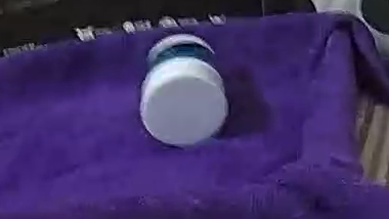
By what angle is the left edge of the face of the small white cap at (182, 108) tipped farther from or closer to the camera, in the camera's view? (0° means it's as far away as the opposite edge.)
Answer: 0°
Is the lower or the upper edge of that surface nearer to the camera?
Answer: the upper edge
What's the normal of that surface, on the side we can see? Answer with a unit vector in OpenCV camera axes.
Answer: x=0.02, y=0.30, z=-0.95
